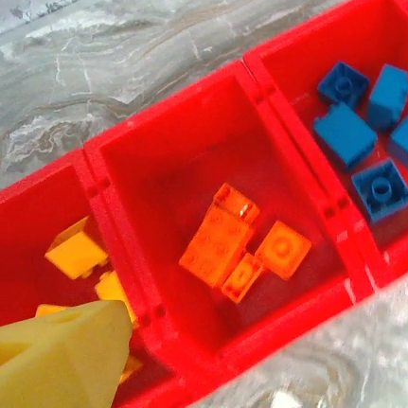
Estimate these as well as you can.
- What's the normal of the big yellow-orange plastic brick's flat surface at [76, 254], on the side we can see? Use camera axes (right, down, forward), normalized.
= (0.06, 0.40, -0.92)
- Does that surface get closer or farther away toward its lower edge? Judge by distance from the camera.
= farther away
